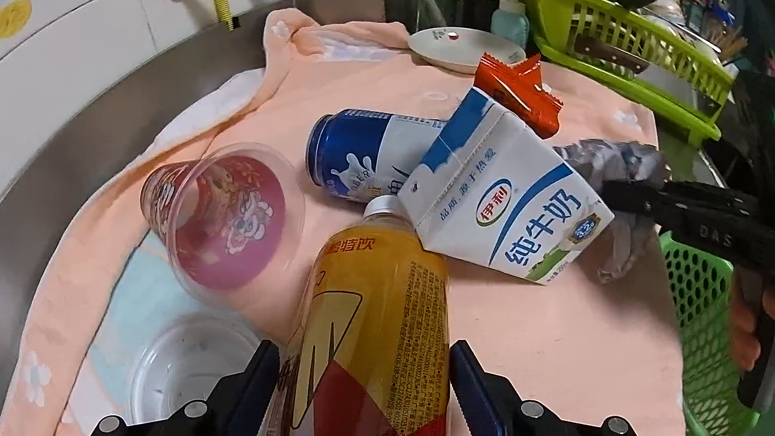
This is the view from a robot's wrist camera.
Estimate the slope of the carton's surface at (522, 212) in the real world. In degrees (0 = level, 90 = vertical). 82°
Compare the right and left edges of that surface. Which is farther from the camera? the right edge
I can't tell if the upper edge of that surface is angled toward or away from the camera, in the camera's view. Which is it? toward the camera
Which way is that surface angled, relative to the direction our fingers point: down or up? down
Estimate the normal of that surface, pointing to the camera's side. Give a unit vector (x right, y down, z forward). x=0.25, y=0.61, z=-0.76
